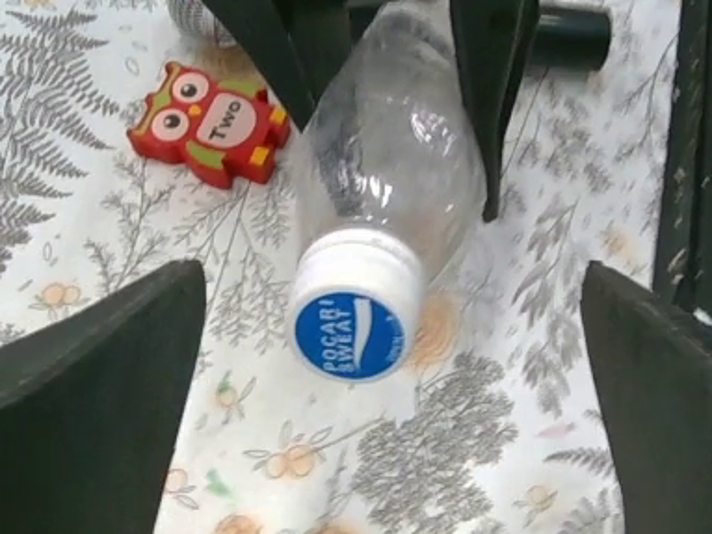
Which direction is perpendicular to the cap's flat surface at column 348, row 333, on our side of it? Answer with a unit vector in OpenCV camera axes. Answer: x=-0.15, y=0.55, z=-0.82
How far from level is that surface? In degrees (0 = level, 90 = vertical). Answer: 55°.
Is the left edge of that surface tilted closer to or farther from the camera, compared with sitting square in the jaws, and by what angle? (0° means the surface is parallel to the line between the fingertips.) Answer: Farther from the camera by 6°.
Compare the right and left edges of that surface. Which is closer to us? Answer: The right edge.
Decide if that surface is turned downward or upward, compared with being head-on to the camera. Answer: Downward.
